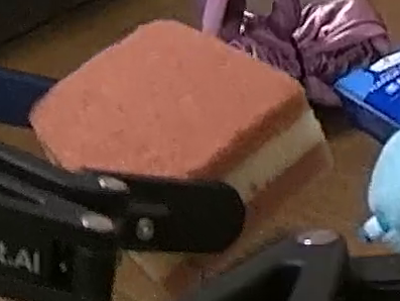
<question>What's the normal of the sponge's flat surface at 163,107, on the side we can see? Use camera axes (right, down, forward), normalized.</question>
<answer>[-0.40, -0.74, -0.54]</answer>
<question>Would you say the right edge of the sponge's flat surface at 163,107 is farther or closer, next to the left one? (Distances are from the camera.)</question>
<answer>closer</answer>
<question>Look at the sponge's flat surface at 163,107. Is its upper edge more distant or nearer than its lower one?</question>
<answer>more distant</answer>
